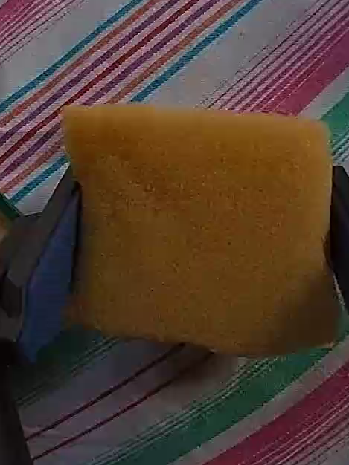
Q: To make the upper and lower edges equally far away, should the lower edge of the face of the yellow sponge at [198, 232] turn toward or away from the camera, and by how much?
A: turn it away from the camera by 1 degree
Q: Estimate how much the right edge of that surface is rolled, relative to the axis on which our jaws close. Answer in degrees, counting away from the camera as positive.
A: -7
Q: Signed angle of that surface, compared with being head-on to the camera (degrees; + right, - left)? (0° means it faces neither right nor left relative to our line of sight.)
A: -8
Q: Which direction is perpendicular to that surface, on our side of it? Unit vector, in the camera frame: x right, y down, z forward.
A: (-0.19, -0.03, -0.98)
